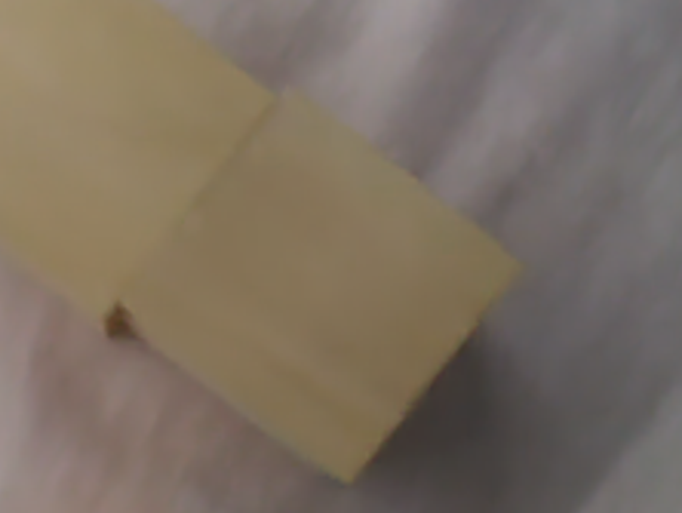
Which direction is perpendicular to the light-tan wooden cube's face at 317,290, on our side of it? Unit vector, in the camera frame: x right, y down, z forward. x=0.12, y=-0.13, z=-0.98
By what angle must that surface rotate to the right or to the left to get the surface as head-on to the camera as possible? turn it 6° to the left
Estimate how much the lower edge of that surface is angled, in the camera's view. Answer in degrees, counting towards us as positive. 6
